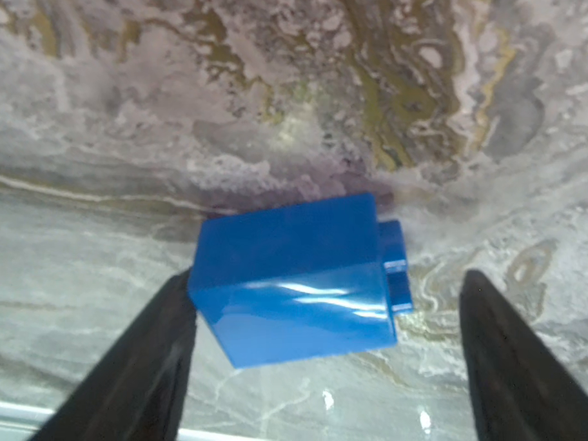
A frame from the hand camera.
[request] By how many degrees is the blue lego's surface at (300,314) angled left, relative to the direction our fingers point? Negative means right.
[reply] -2
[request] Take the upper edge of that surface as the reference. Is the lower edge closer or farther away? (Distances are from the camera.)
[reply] farther away
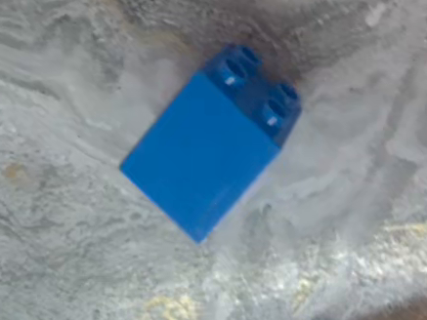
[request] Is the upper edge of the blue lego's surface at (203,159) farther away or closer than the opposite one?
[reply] closer
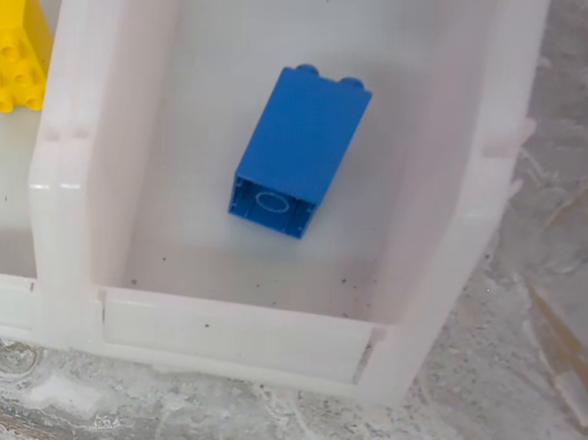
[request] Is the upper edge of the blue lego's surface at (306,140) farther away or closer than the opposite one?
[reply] farther away
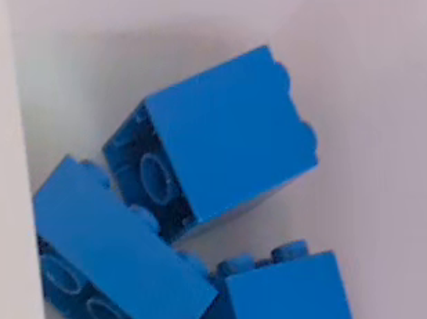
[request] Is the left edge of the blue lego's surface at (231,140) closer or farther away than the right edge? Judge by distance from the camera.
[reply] closer
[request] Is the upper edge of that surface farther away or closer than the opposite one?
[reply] farther away
